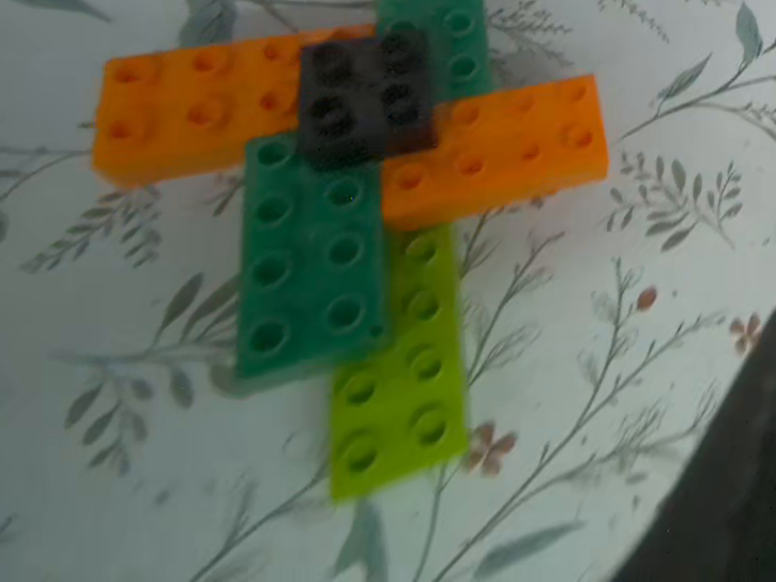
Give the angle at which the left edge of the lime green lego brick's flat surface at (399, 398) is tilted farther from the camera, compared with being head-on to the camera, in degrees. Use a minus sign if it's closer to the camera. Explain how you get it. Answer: Normal (right, down, forward): [-0.23, -0.23, -0.95]
Result: 13
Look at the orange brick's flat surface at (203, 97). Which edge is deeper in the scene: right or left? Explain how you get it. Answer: Normal (right, down, forward): [-0.19, -0.17, -0.97]
Result: left
